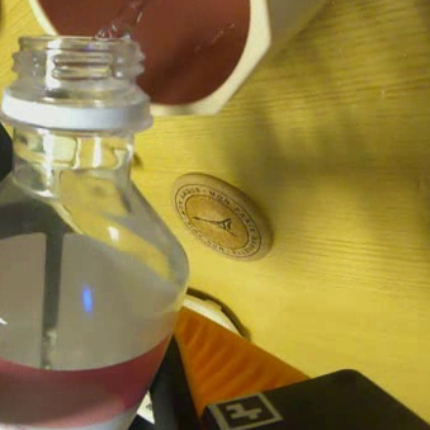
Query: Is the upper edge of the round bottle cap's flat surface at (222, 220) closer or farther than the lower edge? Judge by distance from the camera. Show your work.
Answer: Normal (right, down, forward): (-0.59, 0.62, -0.52)
Result: closer
